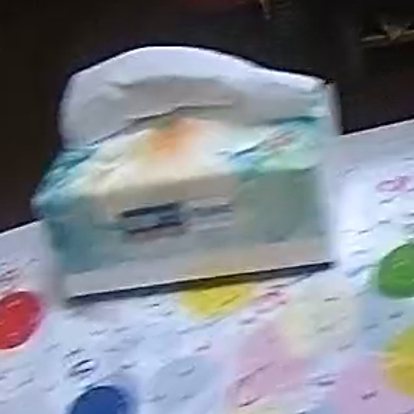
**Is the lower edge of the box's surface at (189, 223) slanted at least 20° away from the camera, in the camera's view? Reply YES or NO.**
YES

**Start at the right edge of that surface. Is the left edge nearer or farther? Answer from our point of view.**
farther

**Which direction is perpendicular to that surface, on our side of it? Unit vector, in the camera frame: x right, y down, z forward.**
x=-0.14, y=0.55, z=-0.82

